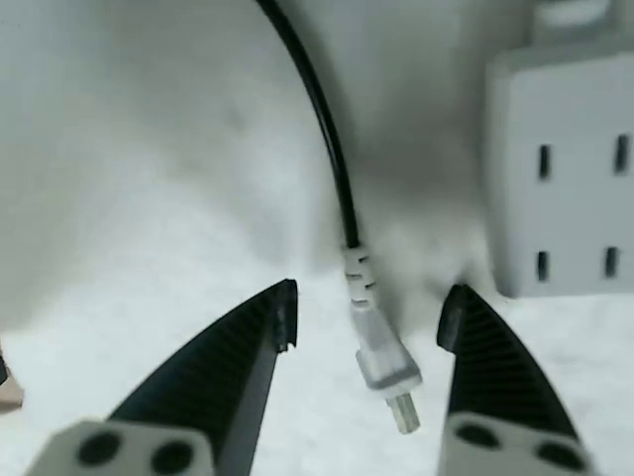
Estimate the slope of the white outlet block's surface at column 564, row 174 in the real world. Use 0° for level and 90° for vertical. 5°
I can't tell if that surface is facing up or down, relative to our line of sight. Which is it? Down
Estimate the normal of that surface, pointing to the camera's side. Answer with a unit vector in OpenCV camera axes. (-0.25, 0.41, -0.88)
